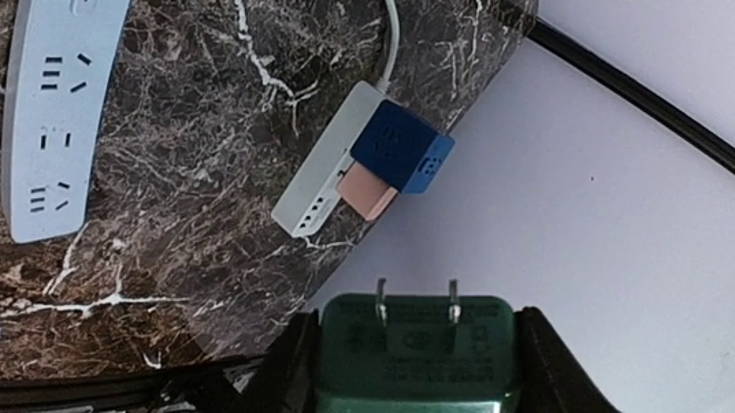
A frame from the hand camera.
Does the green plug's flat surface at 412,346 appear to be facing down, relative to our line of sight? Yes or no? no
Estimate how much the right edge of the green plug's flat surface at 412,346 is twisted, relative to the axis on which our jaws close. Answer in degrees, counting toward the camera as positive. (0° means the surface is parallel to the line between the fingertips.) -1
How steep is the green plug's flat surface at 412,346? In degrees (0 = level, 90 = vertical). 81°
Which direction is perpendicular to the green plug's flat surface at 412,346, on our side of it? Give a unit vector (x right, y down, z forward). x=-0.08, y=-0.56, z=-0.82
